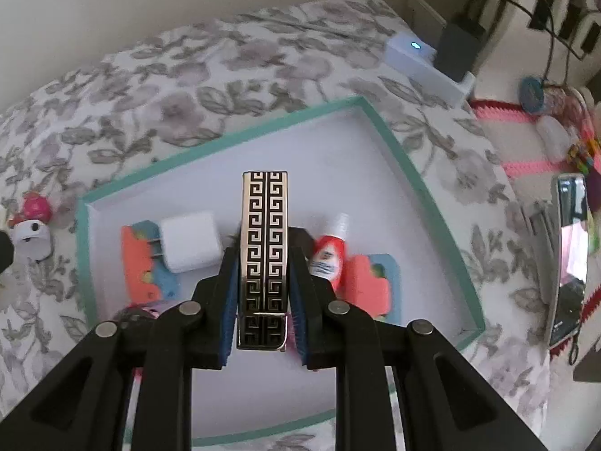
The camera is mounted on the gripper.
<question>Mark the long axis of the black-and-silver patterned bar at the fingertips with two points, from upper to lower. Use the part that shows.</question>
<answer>(263, 170) and (262, 350)</answer>
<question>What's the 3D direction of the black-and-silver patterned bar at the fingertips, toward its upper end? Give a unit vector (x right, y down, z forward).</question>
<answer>[-0.03, -0.98, 0.18]</answer>
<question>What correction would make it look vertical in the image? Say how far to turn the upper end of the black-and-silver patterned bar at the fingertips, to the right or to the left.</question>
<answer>0°</answer>
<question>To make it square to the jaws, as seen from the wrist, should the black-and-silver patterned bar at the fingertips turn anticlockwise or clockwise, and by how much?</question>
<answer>0°</answer>
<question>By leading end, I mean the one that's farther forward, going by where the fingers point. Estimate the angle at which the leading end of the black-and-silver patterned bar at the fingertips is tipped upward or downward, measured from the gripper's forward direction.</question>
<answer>56° upward</answer>
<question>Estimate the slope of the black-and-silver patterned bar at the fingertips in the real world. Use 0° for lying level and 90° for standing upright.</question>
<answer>8°</answer>
